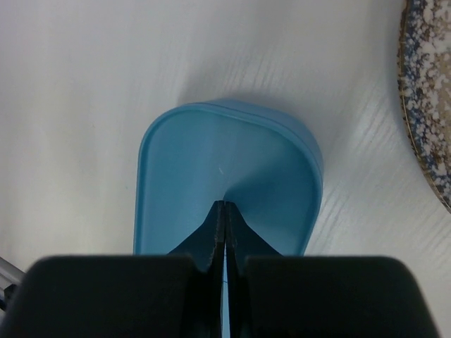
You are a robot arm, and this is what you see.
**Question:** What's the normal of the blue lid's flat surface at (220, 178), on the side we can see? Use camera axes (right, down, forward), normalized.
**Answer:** x=-0.35, y=0.32, z=-0.88

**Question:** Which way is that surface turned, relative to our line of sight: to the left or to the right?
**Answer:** left

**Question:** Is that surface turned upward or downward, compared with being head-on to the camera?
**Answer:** down

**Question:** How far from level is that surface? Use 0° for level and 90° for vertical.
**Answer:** 1°

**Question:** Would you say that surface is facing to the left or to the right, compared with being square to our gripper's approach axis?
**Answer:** left

